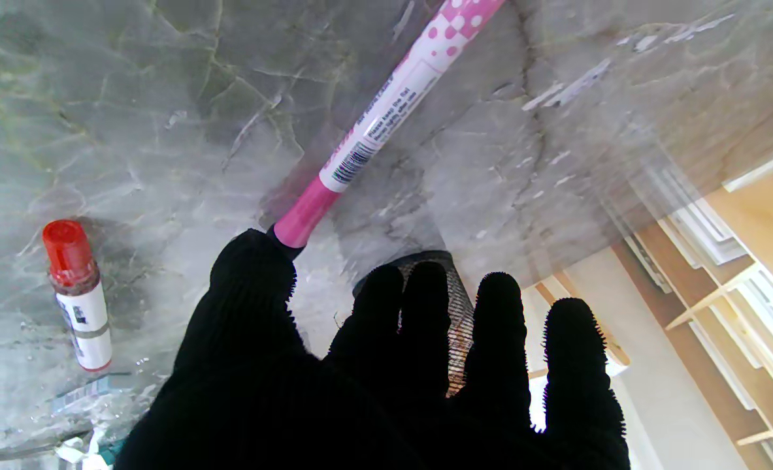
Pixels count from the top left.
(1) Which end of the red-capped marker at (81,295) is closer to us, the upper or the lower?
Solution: Upper
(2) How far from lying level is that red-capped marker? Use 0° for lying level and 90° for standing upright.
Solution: 3°
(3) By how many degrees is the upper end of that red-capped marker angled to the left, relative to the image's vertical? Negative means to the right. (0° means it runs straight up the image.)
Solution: 16
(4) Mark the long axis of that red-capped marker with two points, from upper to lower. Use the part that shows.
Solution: (60,219) and (102,369)
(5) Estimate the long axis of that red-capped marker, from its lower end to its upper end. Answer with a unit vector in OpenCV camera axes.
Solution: (0.44, -0.58, -0.69)
